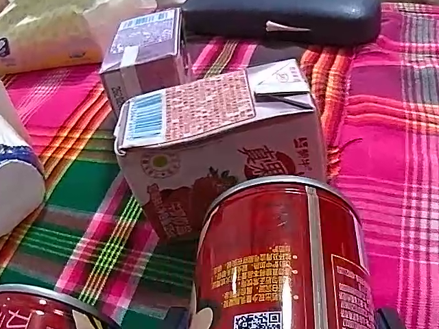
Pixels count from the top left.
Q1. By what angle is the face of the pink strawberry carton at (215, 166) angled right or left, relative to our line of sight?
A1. 3 degrees right

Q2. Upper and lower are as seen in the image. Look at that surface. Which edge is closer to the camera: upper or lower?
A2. Upper

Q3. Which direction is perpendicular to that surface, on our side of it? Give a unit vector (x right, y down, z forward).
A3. x=0.04, y=0.63, z=-0.77

